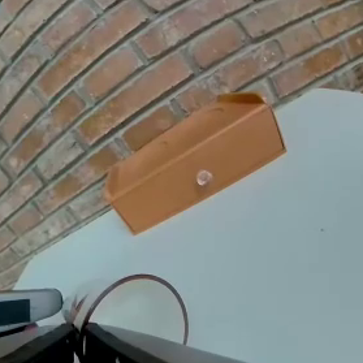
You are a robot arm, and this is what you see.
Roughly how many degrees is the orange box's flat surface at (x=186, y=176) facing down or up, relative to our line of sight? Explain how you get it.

Normal (right, down, forward): [0.22, 0.33, -0.92]
Result: 19° down

